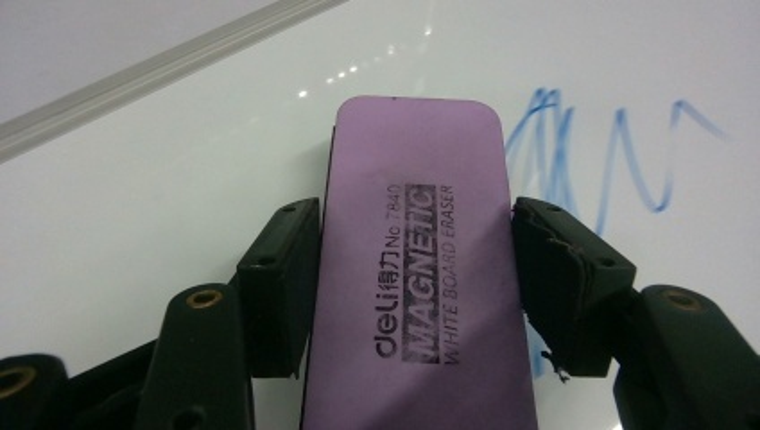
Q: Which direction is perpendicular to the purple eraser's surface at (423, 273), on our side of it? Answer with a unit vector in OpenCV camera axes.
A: [0.00, -0.44, -0.90]
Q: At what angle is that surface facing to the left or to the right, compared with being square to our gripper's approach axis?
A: 0°
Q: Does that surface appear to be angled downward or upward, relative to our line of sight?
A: Up
